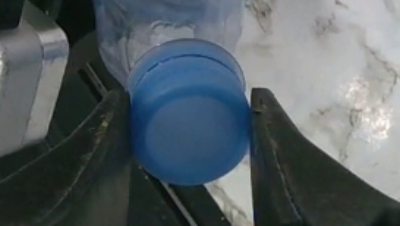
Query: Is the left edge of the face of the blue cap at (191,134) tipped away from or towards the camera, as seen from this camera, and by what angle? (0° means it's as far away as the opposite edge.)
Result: towards by 7°
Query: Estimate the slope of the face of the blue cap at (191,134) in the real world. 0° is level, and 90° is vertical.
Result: 31°
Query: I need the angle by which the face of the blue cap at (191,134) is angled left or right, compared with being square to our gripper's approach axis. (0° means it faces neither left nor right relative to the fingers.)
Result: right by 9°
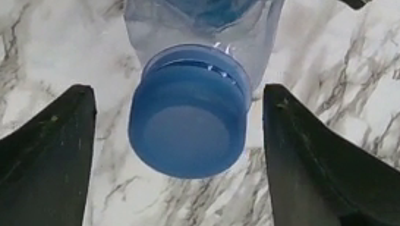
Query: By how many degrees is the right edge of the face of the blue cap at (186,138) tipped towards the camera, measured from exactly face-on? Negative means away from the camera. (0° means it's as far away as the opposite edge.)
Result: 4
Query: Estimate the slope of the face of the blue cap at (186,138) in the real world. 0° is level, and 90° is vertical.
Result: 34°
